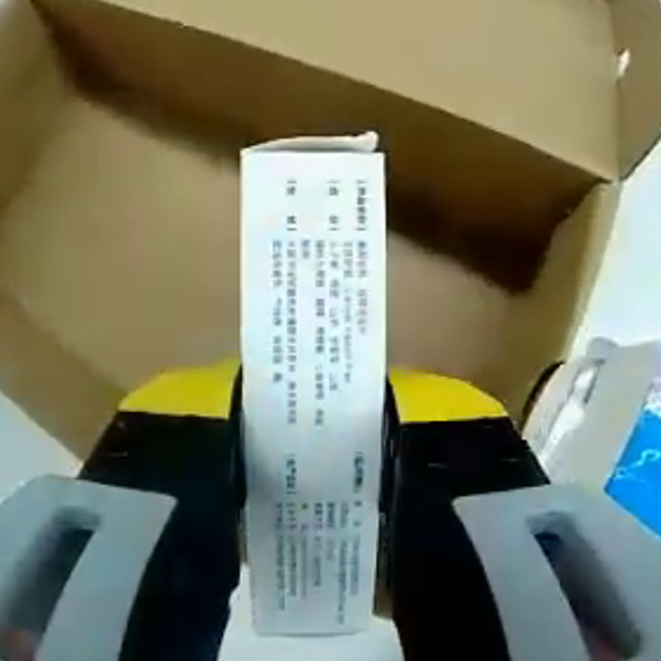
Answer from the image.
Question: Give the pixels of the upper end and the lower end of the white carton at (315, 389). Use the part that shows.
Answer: (314, 135) and (312, 635)

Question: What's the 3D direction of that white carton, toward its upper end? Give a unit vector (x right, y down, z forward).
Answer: [0.00, -0.96, -0.27]

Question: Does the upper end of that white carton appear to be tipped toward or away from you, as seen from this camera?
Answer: Toward.

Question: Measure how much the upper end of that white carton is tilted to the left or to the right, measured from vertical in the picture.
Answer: 0 deg.

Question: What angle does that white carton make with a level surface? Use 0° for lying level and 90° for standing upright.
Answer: 23 deg.

